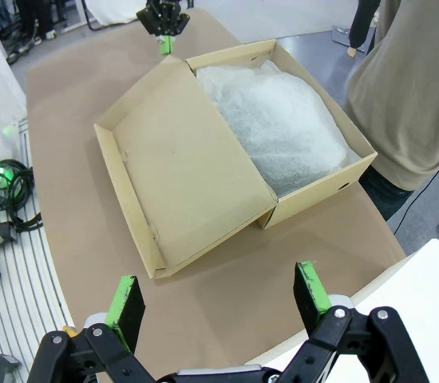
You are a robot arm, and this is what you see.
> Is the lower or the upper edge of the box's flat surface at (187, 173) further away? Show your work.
Normal (right, down, forward): [-0.49, -0.12, -0.86]
Result: the upper edge
